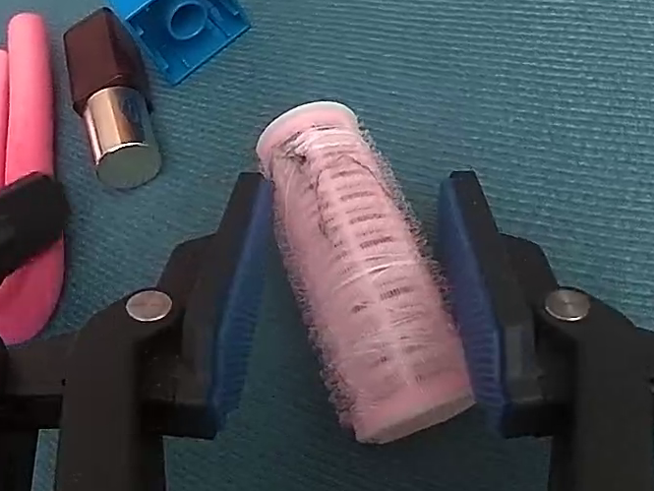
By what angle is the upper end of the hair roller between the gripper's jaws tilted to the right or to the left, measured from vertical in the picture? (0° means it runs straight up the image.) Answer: left by 18 degrees
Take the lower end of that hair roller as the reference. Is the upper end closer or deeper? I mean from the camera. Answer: deeper
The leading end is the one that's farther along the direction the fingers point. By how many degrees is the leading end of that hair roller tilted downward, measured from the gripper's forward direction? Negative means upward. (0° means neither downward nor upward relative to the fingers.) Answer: -33
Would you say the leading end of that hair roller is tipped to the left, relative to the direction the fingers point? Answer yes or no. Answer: yes
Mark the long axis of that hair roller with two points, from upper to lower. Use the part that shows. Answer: (307, 103) and (415, 433)
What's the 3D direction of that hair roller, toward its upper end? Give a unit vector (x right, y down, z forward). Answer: [-0.26, -0.89, 0.37]
